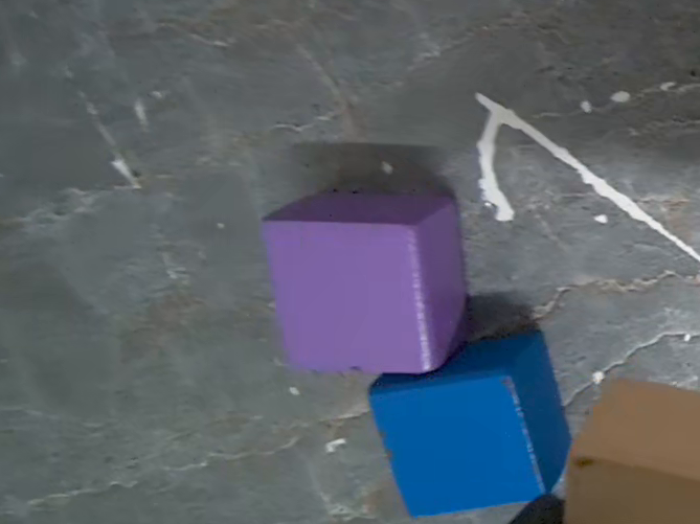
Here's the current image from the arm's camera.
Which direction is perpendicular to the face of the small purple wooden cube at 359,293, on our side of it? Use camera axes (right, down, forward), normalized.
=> [-0.54, 0.38, -0.75]
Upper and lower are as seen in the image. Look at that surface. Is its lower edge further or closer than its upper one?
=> further
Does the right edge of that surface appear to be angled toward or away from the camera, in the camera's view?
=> toward
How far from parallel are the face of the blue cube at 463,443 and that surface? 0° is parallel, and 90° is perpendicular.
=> 1°
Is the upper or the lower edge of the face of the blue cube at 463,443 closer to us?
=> upper
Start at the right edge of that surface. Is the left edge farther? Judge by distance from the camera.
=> yes
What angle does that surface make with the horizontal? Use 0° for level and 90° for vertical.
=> 1°
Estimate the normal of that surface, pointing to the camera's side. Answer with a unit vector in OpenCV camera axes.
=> [-0.53, 0.38, -0.76]
